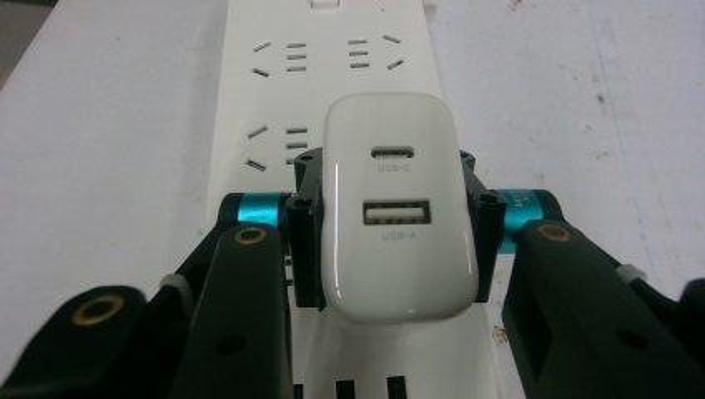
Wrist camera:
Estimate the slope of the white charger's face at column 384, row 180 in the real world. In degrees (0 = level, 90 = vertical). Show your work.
Normal (right, down, forward): [-0.01, -0.35, -0.94]
Up: [-0.01, -0.40, -0.91]
Result: 3 degrees.

